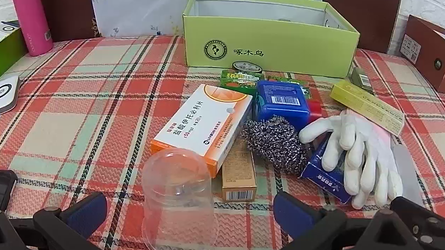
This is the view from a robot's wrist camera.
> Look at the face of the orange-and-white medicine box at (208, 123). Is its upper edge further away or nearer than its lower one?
further away
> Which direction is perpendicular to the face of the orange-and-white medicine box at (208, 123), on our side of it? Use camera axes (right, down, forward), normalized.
(0.06, -0.76, -0.65)
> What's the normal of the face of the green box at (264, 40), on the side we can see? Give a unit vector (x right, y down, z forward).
(-0.02, 0.70, -0.71)
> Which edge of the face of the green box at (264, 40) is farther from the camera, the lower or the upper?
the lower edge
